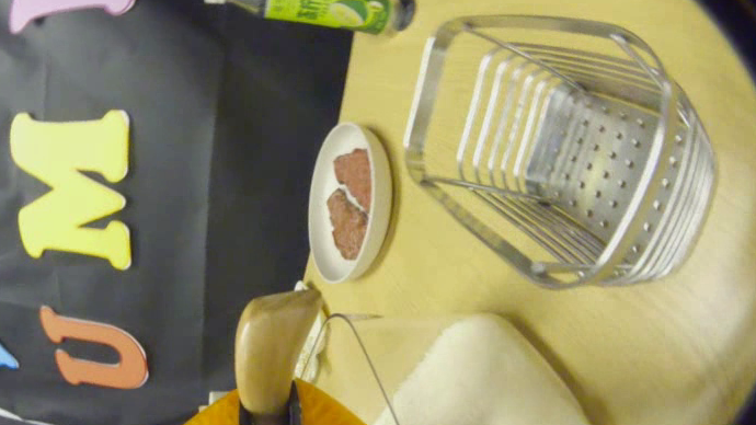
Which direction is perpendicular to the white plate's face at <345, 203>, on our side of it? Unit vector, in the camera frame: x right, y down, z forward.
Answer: (-0.85, -0.04, -0.52)
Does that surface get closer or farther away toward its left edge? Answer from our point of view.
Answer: farther away
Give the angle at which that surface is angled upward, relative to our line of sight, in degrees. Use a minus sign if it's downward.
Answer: 6
